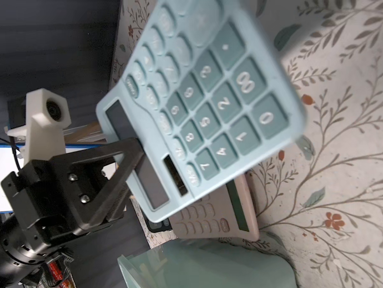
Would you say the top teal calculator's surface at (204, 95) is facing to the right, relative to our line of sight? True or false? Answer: false
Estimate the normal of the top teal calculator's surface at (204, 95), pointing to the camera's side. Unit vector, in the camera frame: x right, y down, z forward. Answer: (-0.60, 0.19, -0.78)
